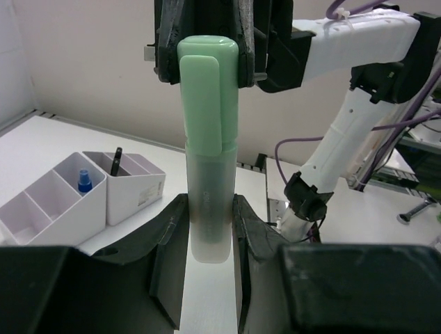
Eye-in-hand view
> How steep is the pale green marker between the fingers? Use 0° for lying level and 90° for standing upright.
78°
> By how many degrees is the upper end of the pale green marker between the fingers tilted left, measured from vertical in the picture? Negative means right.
0
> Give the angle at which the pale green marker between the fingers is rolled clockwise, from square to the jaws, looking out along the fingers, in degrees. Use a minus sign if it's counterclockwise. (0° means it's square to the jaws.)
2
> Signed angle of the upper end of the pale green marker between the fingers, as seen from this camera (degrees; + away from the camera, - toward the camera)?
-39
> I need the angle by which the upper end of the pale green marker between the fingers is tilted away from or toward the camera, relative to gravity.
1° toward
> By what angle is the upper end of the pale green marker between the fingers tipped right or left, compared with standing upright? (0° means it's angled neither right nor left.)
12° left
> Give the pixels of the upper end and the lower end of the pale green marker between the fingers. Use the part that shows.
x=210, y=36 and x=211, y=262
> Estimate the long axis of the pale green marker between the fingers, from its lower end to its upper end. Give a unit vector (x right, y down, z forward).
[0.02, -0.81, -0.59]
